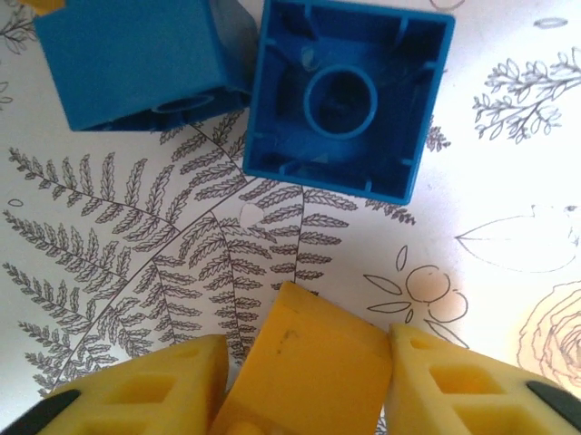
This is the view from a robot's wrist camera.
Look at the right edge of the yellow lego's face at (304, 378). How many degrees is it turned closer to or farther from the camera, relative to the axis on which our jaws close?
farther from the camera by 7°
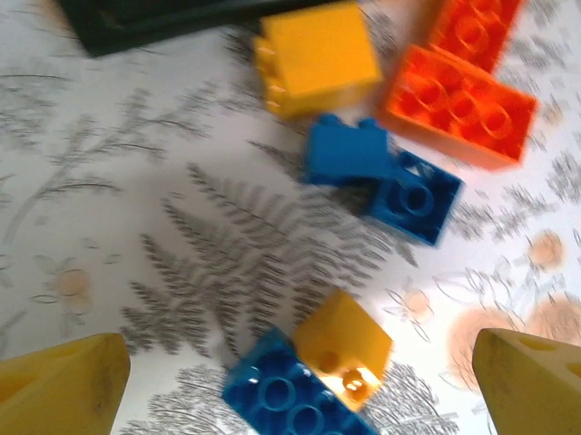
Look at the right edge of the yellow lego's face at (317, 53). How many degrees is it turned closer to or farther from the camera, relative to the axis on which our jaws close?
farther from the camera by 7°
